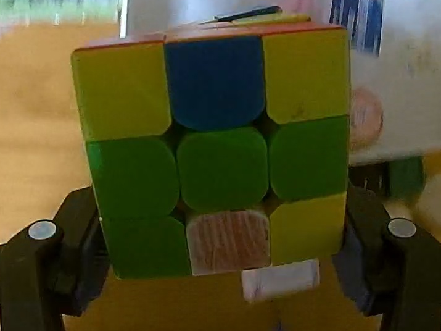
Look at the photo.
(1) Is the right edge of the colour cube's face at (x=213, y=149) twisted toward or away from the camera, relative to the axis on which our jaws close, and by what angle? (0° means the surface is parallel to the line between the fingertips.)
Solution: away by 3°
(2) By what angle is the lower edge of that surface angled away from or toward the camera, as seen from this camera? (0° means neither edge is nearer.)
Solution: away by 23°
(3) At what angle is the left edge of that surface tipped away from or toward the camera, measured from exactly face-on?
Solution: toward by 3°
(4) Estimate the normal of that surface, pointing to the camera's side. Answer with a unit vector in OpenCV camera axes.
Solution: x=0.07, y=0.43, z=-0.90
